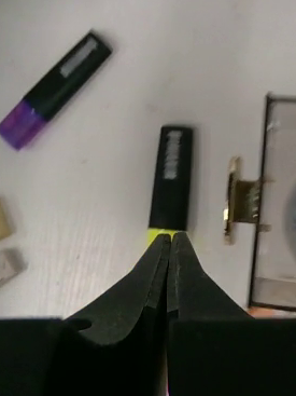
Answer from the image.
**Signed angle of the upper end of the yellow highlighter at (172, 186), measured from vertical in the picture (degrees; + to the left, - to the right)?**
-6

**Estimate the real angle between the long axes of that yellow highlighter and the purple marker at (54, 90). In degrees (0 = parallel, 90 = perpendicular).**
39 deg

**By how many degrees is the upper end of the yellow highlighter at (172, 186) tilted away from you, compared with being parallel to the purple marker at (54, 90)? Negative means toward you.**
9

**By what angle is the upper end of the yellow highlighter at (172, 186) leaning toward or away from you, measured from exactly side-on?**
Away by 6 deg

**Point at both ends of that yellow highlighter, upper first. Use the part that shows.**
(178, 126) and (165, 246)

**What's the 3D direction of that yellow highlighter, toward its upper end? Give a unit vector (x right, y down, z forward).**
x=0.12, y=-0.99, z=0.07

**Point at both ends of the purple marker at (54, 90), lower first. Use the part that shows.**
(6, 142) and (102, 40)

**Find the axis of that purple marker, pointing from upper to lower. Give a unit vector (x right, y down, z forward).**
x=-0.69, y=0.71, z=0.12

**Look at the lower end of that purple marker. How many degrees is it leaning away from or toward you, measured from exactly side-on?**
Away by 5 deg

